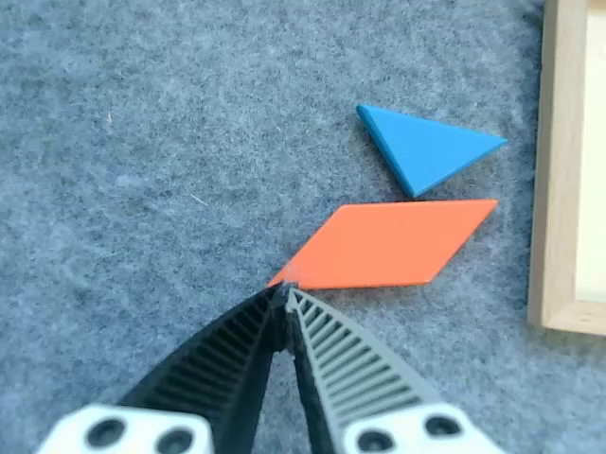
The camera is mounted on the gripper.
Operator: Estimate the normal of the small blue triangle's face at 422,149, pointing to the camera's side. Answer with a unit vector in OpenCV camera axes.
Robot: x=-0.02, y=-0.05, z=-1.00
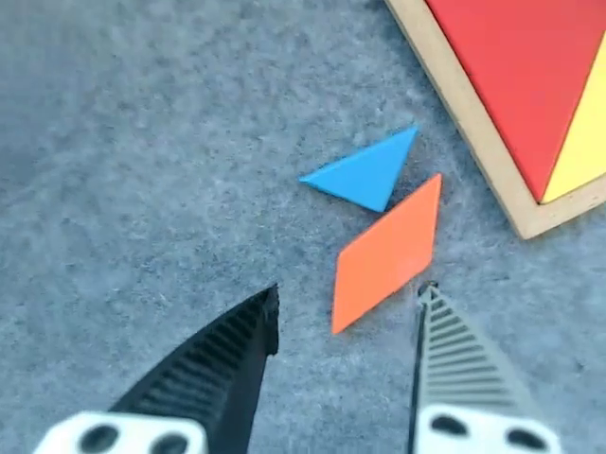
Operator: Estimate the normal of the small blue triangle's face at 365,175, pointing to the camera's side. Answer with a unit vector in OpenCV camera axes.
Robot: x=-0.13, y=0.23, z=-0.96
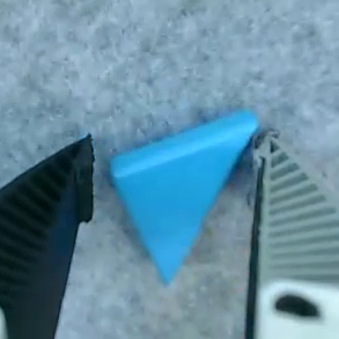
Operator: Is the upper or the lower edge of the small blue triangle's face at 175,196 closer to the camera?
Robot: Upper
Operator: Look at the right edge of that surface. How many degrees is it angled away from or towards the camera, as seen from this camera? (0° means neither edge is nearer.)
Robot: 10° away
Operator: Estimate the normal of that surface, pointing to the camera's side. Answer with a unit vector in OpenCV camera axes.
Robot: x=0.13, y=0.55, z=-0.82
